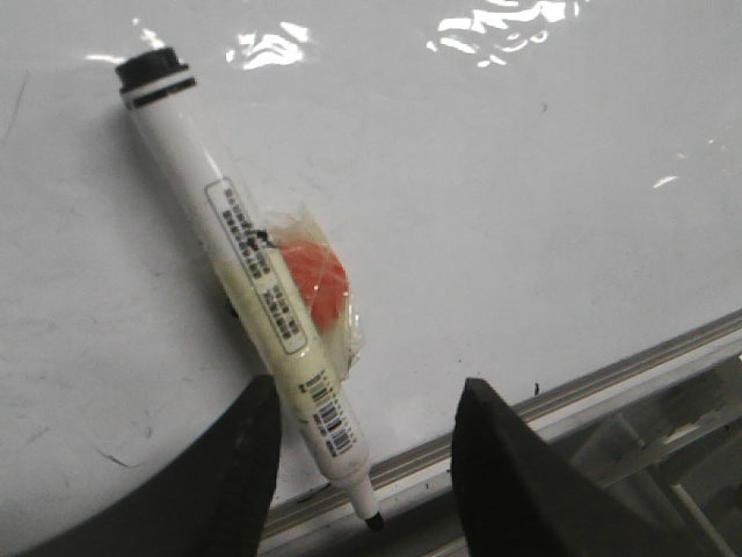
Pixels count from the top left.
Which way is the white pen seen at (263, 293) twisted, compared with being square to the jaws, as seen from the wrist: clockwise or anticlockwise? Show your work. Ends: lower (380, 528); upper (142, 54)
Axis, upper to lower (right, down, forward): (0.36, 0.85, 0.38)
Fingers: (-0.01, -0.39, 0.92)
Result: Anticlockwise.
